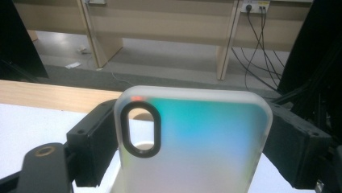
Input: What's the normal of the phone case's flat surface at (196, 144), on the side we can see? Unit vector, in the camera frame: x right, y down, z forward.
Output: (-0.02, 0.39, -0.92)
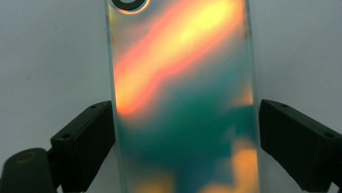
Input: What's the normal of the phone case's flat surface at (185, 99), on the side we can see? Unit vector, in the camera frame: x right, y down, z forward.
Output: (-0.01, 0.02, -1.00)
